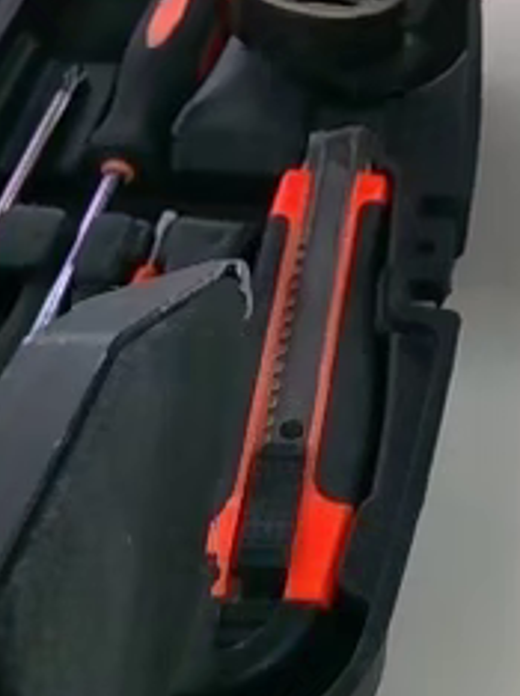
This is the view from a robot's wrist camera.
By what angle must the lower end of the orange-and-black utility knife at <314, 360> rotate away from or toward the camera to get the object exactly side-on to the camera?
turn it 36 degrees away from the camera
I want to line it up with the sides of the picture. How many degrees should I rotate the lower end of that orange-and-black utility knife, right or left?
turn it 7 degrees right
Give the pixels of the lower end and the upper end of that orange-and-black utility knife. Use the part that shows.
<286, 605> and <342, 125>
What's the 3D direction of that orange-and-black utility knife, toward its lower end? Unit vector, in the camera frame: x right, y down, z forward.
(-0.12, 0.82, -0.57)
